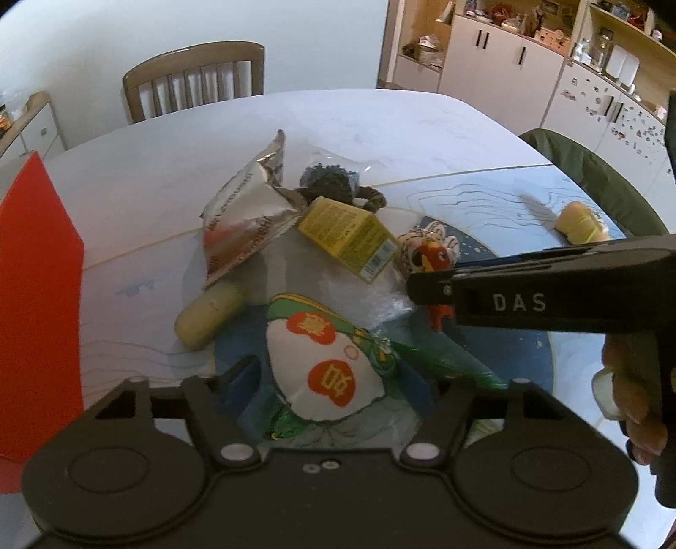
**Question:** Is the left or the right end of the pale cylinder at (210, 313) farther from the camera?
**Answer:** right

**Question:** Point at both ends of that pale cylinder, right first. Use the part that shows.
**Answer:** (240, 284) and (180, 342)

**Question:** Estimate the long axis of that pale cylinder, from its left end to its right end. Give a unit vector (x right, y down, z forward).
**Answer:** x=0.56, y=-0.62, z=0.55

